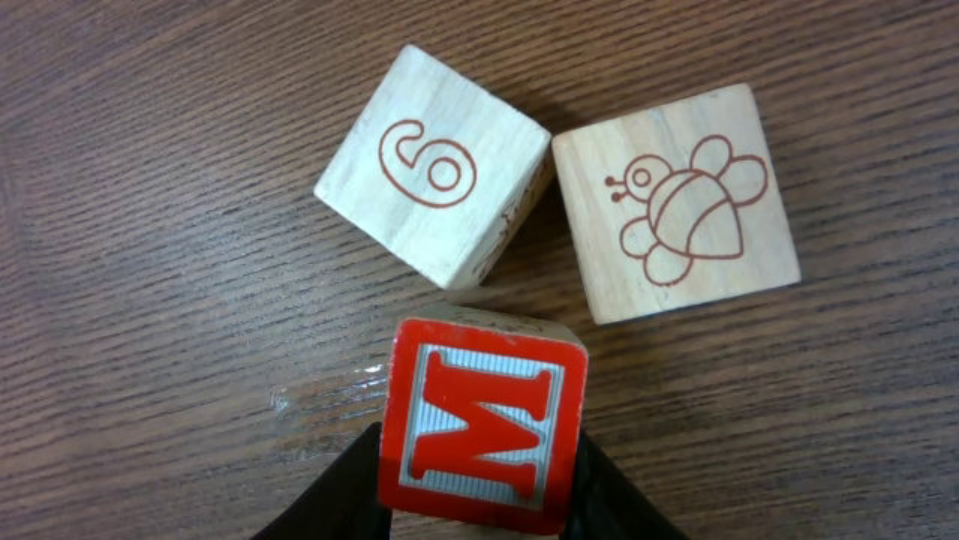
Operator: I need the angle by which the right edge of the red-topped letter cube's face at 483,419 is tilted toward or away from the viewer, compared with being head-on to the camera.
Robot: Toward by 4 degrees.
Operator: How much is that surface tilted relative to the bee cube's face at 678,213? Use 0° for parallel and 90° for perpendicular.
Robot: 6 degrees.
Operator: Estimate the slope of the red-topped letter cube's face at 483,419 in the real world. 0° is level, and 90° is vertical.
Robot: 6 degrees.
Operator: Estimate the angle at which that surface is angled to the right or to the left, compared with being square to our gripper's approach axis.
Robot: Left by 5 degrees.
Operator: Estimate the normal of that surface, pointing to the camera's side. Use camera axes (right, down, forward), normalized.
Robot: (-0.08, -0.01, -1.00)
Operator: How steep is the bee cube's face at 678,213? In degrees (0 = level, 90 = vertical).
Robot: 0 degrees.
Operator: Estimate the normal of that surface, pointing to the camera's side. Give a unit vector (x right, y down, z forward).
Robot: (-0.18, -0.01, -0.98)
